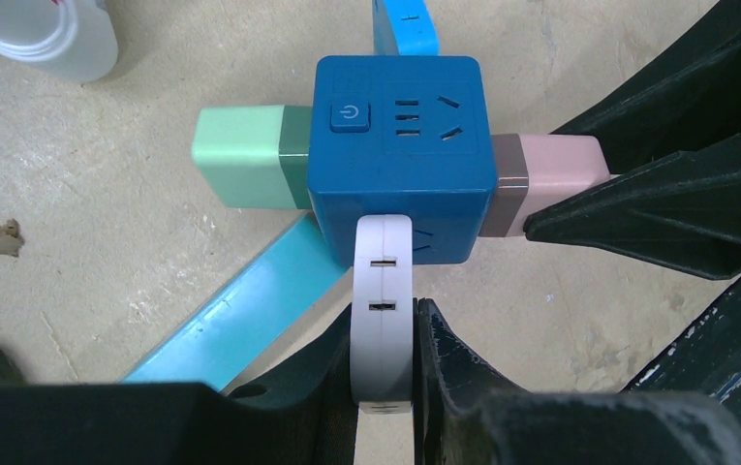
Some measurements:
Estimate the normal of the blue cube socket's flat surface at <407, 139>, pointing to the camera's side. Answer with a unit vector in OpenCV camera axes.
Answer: (-0.07, -0.45, -0.89)
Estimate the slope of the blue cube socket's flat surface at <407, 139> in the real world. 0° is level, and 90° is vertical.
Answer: 36°
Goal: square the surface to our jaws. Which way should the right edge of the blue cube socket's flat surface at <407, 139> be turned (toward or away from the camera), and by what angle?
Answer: Turn it toward the camera by 1°
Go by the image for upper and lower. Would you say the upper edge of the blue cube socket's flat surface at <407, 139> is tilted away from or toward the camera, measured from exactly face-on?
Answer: Away
